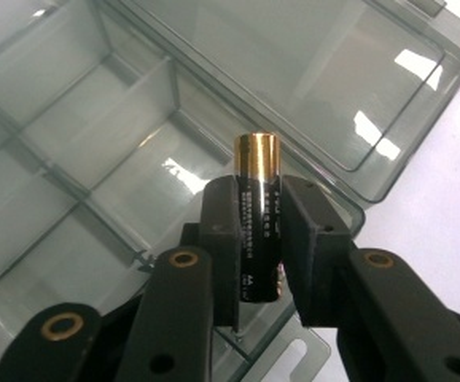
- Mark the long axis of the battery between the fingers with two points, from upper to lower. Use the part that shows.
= column 257, row 132 and column 262, row 301
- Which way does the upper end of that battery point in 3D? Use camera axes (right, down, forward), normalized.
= (-0.02, -0.99, 0.12)
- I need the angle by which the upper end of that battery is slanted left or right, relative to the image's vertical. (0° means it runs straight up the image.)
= Left by 2°
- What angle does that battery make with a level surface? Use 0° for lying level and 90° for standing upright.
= 8°
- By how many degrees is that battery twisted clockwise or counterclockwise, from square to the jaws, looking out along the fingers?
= Counterclockwise by 1°
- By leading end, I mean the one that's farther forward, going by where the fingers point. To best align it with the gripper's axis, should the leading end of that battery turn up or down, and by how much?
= Turn it down by 65°
